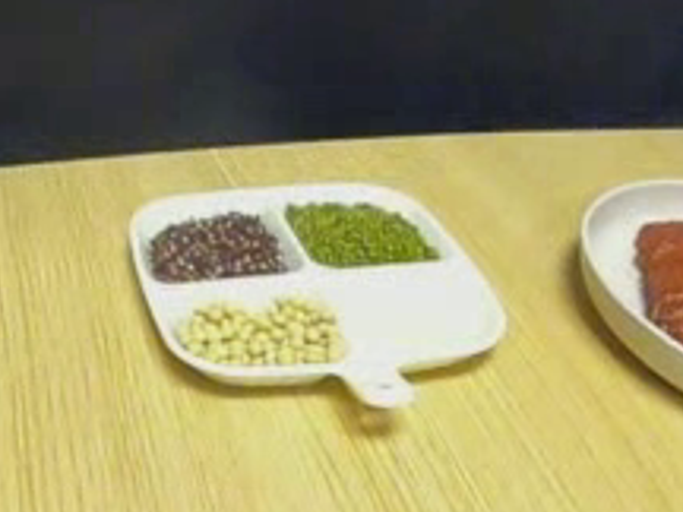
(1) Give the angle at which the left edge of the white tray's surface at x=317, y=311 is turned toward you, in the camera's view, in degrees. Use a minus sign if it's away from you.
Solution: 5
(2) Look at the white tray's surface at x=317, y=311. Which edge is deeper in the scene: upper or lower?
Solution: upper
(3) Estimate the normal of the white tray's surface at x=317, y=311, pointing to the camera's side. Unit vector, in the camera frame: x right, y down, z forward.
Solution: [0.06, -0.82, -0.57]
